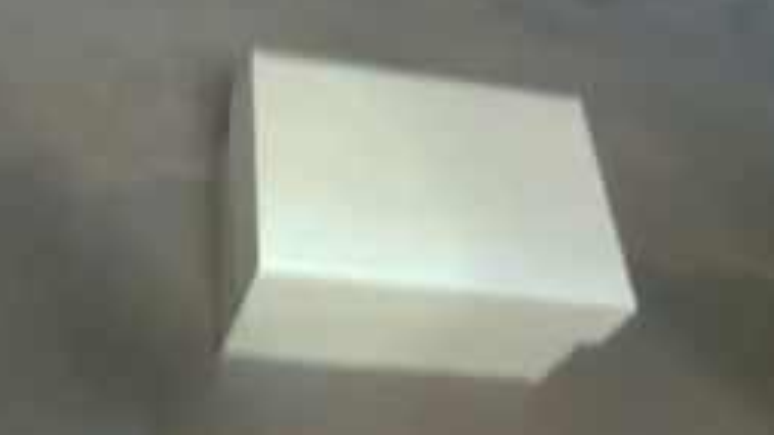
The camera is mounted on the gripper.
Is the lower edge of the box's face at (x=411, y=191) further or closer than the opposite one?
Closer.
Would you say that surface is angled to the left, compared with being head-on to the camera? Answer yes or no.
No.
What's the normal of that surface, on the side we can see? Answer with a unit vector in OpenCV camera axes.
x=0.34, y=-0.54, z=-0.77
